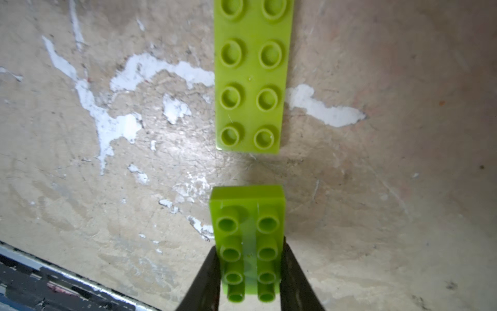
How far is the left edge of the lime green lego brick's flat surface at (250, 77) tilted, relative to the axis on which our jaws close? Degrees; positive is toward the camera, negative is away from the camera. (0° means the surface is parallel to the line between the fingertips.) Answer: -4
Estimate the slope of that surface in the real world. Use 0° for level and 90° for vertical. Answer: 1°
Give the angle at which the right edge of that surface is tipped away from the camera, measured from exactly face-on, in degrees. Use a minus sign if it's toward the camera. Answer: -4
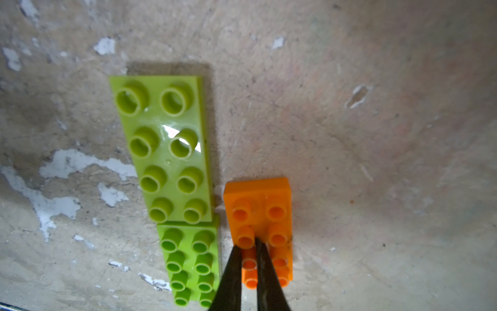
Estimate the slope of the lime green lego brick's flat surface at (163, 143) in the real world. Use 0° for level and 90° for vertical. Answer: 0°
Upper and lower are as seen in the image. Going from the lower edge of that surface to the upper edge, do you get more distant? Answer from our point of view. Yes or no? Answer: no
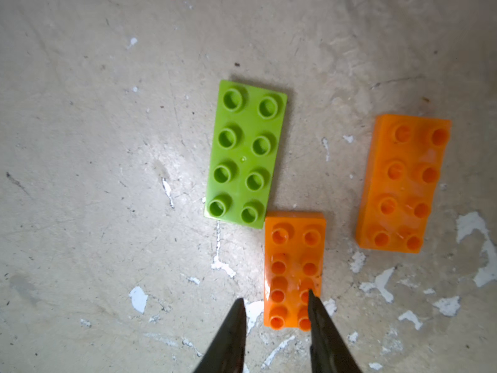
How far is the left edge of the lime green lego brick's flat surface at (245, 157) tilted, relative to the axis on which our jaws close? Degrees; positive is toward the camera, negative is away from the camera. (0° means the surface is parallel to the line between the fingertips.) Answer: 0
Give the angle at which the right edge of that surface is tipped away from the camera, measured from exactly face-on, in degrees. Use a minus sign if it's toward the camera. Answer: -8
